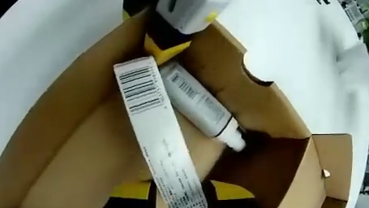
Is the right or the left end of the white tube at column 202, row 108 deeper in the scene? Right.
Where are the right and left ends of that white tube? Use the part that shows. column 243, row 148 and column 160, row 68
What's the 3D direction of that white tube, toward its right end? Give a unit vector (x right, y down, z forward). (0.72, 0.68, 0.14)
